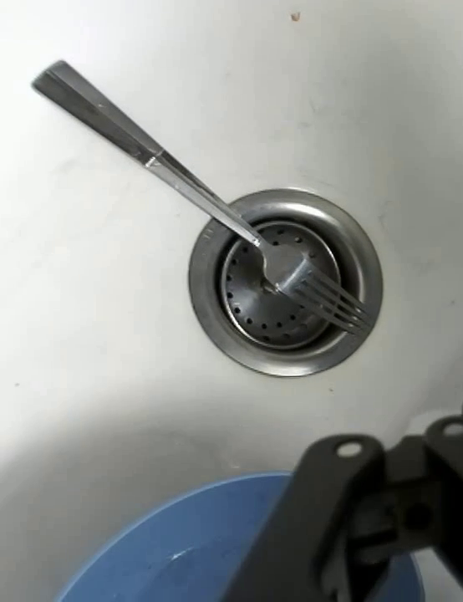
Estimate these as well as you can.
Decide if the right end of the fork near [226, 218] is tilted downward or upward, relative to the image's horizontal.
Downward.
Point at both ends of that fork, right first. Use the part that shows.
[365, 334] and [47, 68]
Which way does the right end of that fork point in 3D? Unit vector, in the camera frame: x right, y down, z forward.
(0.75, 0.63, 0.20)
